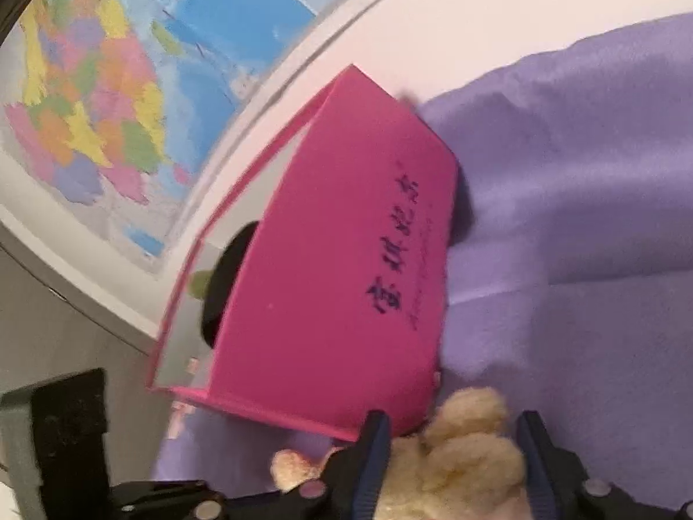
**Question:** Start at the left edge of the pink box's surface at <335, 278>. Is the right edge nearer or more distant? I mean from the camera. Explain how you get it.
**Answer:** Normal (right, down, forward): [0.58, -0.28, -0.76]
Result: More distant.

